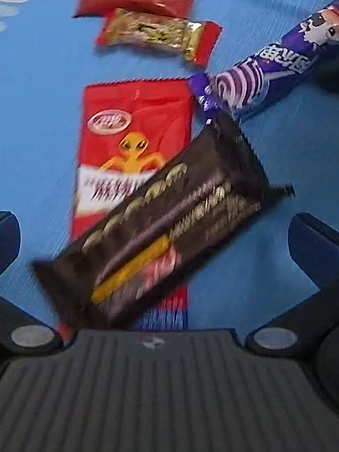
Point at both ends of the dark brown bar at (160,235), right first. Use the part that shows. (259,147) and (57,317)
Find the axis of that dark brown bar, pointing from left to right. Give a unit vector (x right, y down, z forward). x=0.76, y=-0.65, z=0.00
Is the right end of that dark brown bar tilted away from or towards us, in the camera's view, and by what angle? 2 deg towards
